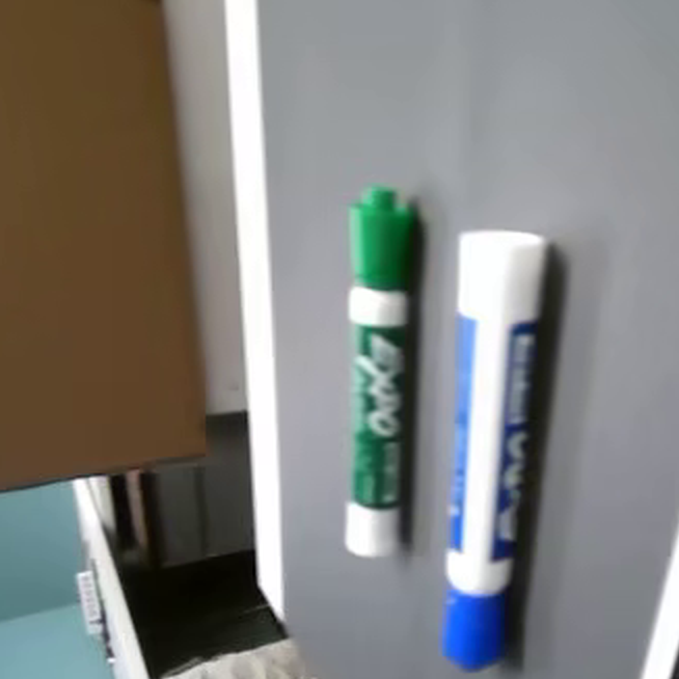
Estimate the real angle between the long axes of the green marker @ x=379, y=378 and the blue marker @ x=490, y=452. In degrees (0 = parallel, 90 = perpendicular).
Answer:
0°
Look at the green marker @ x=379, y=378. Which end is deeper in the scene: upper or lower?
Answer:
the lower end
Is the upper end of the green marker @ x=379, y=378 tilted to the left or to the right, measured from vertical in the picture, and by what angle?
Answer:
0°
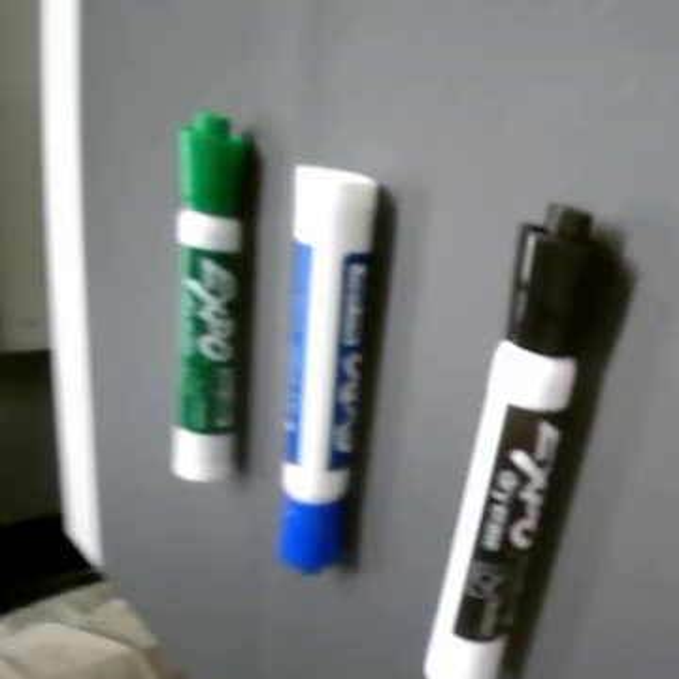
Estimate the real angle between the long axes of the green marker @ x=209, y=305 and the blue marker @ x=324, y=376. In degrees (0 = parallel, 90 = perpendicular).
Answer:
1°
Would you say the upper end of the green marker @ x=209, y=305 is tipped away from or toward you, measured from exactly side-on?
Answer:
toward me
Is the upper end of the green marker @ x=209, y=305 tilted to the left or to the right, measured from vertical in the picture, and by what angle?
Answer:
1° to the right
